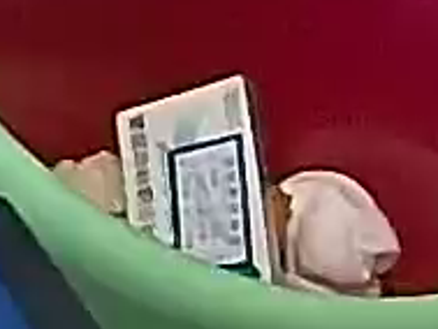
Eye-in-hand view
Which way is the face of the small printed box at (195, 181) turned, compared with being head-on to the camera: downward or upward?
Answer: up
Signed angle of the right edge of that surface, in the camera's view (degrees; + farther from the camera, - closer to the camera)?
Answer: -14
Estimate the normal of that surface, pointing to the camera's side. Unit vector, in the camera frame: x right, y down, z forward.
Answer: [-0.21, -0.39, -0.90]
